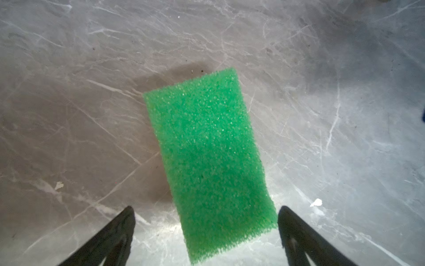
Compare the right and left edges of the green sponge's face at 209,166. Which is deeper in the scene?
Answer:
right
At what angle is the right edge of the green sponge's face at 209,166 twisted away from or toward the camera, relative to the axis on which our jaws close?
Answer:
7° away
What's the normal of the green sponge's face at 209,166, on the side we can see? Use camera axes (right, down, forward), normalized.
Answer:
[0.16, -0.06, -0.98]
